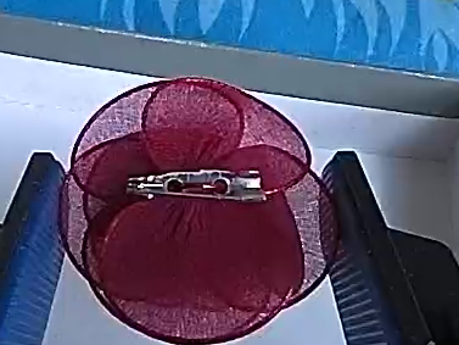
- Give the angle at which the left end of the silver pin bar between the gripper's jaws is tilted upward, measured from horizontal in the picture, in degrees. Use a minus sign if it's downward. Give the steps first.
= Ends: left (x=124, y=184); right (x=271, y=185)
Result: 1
